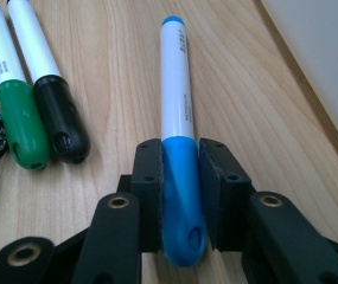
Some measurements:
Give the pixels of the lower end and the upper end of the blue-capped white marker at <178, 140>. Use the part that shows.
<186, 265> and <171, 16>
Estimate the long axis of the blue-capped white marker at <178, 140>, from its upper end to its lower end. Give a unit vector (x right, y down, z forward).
(0.03, 0.87, -0.49)
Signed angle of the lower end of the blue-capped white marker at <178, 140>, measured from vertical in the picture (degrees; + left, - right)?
-3
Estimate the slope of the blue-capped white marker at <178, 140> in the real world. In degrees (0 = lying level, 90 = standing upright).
1 degree
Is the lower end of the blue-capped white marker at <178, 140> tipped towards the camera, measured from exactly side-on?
Yes
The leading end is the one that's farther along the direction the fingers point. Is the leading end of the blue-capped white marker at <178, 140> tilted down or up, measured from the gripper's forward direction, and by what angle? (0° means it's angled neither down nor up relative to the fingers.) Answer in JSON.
{"direction": "up", "degrees": 43}
